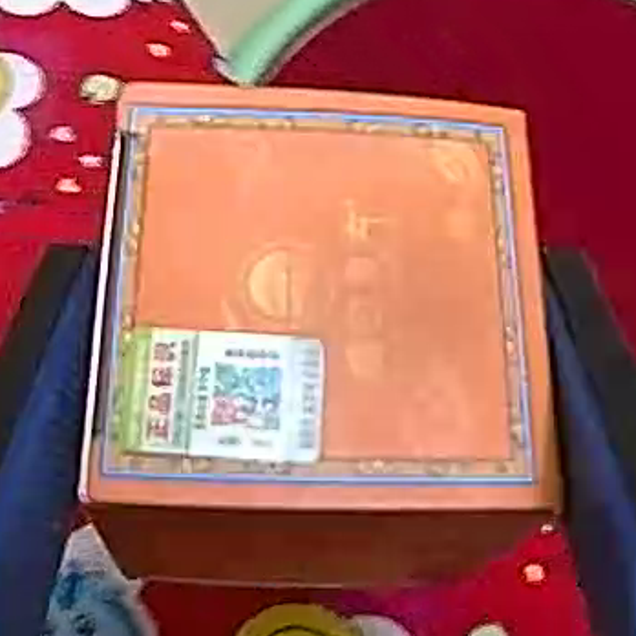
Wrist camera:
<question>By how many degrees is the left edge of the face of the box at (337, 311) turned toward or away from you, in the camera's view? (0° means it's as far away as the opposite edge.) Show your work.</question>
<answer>Normal (right, down, forward): (0.07, -0.30, -0.95)
Result: 5° toward</answer>
